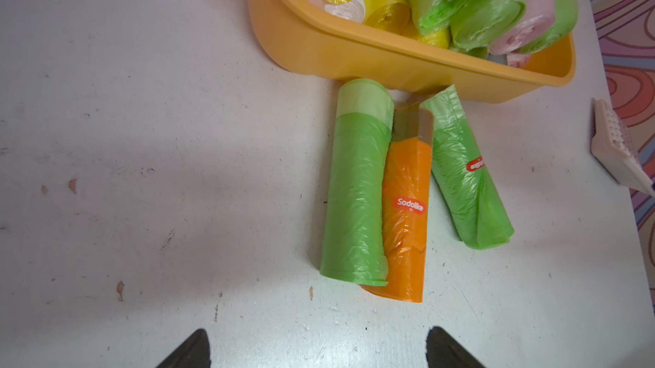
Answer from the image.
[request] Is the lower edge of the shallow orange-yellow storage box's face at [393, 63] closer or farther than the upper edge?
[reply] Farther.
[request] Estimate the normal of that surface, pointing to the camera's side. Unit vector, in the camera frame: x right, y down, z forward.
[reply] x=0.01, y=1.00, z=0.02
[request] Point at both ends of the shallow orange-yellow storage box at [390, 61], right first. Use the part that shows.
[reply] [560, 97] and [248, 31]
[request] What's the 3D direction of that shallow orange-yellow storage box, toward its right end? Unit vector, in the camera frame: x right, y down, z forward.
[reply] x=0.91, y=-0.01, z=0.41
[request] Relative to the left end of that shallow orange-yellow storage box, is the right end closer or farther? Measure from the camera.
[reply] Farther.
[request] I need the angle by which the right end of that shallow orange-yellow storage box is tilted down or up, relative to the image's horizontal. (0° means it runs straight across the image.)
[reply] 12 degrees down.
